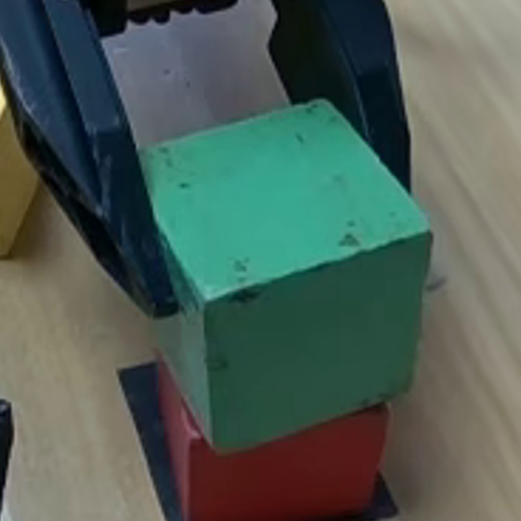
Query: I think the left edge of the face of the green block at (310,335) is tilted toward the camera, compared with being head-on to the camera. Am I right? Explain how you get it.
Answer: Normal (right, down, forward): [0.37, 0.59, -0.72]
Result: yes
